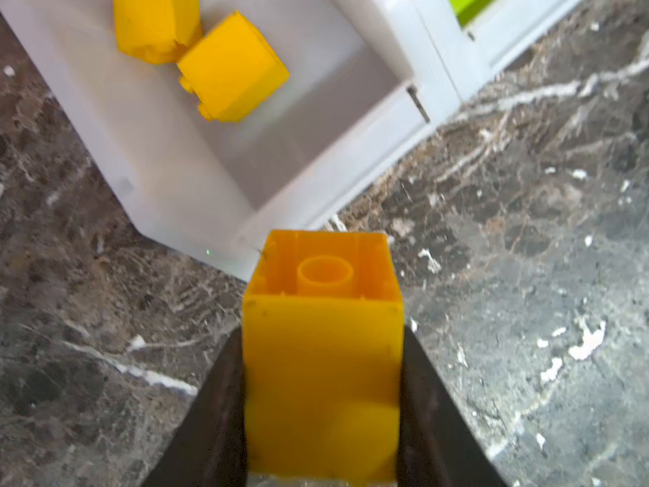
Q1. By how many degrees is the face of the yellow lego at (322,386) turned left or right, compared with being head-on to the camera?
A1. left by 2 degrees

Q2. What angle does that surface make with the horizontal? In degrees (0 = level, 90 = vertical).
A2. 12 degrees

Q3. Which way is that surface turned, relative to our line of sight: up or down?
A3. down

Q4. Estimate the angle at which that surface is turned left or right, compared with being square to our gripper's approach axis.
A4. left by 3 degrees

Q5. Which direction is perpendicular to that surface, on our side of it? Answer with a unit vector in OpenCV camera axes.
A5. x=-0.03, y=0.36, z=-0.93

